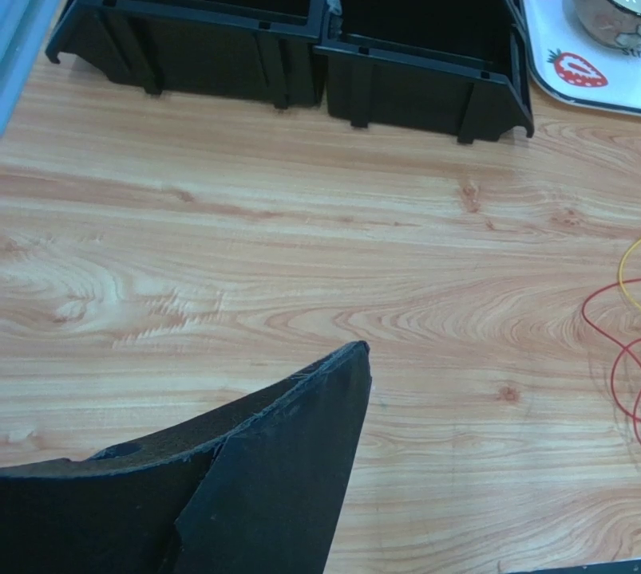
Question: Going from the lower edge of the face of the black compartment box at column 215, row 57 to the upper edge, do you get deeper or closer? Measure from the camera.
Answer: Closer

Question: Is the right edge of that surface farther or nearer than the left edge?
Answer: Nearer

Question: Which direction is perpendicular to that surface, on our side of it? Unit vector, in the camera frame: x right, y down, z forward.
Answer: (-0.07, 0.96, -0.26)

